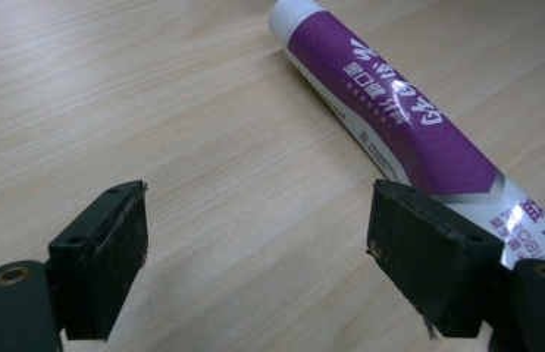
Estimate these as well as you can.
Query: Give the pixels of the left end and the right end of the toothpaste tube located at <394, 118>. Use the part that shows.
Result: <274, 6> and <544, 258>
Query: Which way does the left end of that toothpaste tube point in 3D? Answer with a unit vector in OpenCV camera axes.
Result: (-0.55, -0.75, 0.36)
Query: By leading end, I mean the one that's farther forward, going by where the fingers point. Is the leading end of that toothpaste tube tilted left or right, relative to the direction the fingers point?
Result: Left.
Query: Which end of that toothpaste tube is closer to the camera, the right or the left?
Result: Right.
